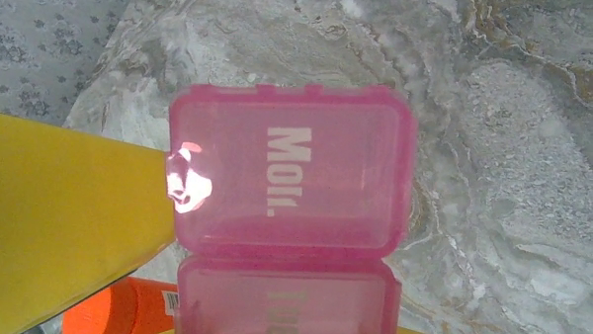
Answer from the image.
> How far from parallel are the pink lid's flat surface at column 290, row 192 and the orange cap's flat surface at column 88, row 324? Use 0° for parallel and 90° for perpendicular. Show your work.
Normal (right, down, forward): x=0.03, y=0.34, z=-0.94
Other normal: x=-0.47, y=-0.33, z=-0.82
Result: 50°
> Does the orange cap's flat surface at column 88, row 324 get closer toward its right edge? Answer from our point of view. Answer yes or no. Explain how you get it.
Normal (right, down, forward): x=-0.47, y=-0.33, z=-0.82
Result: Yes
